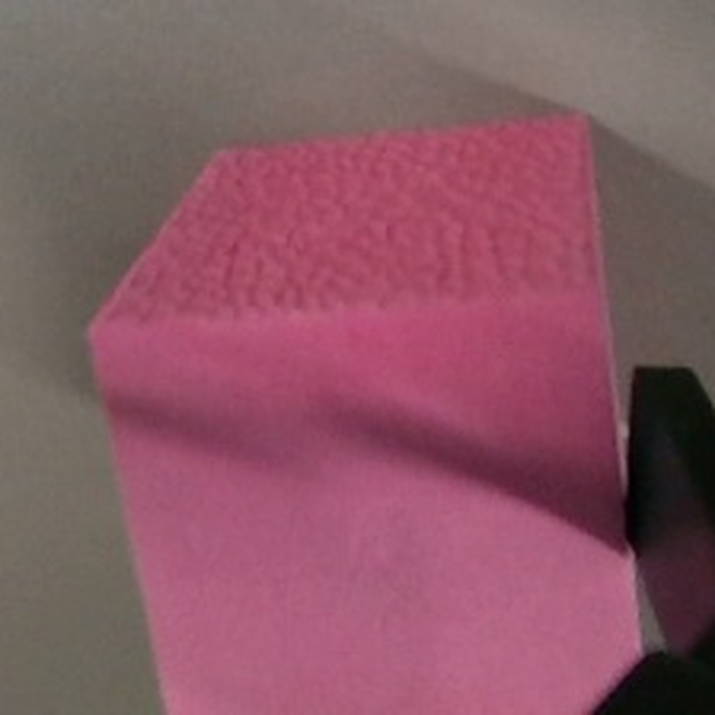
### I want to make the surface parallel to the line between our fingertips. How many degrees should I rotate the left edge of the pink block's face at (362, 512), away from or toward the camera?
Turn it toward the camera by 8°.

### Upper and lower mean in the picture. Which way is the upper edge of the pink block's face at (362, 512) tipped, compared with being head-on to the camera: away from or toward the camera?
Toward the camera.

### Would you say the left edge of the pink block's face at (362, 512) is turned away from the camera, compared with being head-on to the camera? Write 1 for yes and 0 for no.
1

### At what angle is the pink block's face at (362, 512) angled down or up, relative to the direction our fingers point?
Down by 6°.

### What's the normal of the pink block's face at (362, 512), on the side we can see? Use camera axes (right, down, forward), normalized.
x=-0.12, y=0.48, z=-0.87

